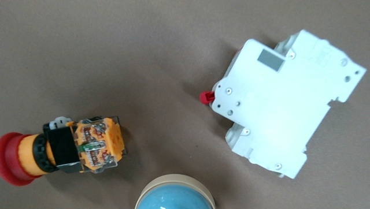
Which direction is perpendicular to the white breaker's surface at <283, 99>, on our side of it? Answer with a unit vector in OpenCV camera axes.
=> x=-0.06, y=0.04, z=-1.00
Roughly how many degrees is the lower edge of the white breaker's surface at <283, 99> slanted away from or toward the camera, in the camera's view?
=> 2° away from the camera
